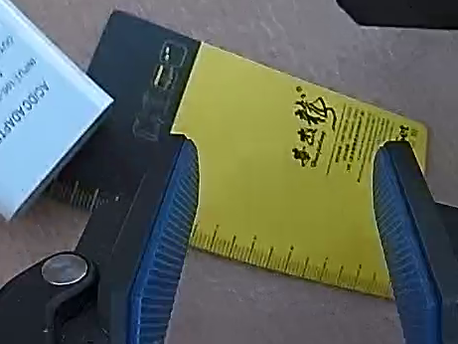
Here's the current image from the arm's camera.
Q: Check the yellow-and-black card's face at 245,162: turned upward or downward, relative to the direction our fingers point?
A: Up.
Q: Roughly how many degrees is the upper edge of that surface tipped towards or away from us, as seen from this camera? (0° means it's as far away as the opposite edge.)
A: Away by 5°.
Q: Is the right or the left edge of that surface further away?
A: Right.
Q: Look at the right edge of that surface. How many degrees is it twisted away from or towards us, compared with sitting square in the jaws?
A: Away by 20°.
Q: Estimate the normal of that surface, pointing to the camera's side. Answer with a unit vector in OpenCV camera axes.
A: [0.26, -0.08, -0.96]
